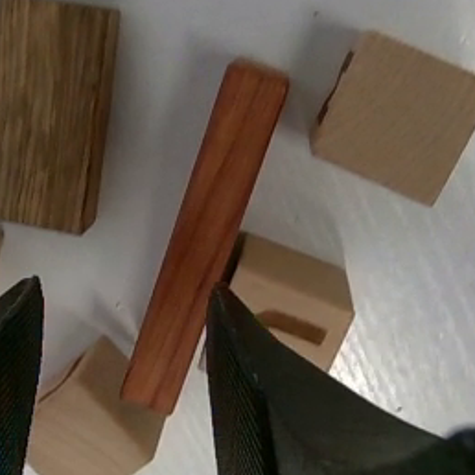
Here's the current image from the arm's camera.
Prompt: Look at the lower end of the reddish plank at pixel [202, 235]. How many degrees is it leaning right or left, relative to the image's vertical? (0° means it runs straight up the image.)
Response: Left by 18 deg

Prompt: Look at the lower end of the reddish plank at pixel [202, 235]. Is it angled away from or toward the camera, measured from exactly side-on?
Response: Away from the camera

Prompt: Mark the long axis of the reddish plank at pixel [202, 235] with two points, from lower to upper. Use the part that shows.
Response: [145, 407] and [258, 64]

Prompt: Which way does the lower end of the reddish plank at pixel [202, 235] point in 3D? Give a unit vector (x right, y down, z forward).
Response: [-0.31, 0.91, 0.28]

